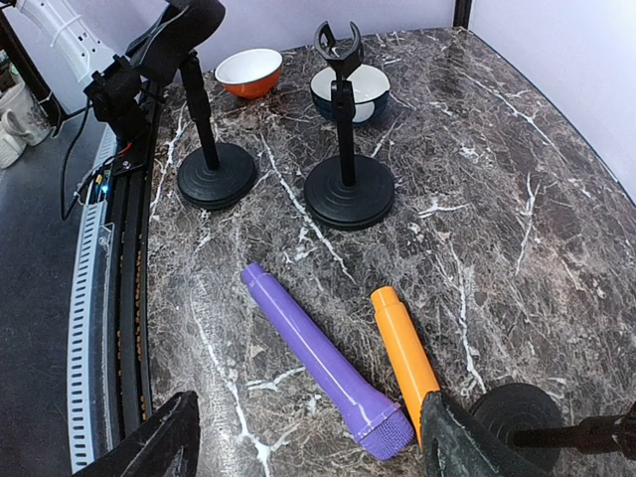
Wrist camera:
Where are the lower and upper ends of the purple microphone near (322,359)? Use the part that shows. (400,450) and (248,266)
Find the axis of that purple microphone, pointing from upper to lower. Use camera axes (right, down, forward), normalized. (0.60, 0.59, -0.54)
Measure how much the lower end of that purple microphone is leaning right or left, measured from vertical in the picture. 40° right
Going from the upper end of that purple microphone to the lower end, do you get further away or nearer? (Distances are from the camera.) nearer
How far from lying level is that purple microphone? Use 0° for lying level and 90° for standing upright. 6°
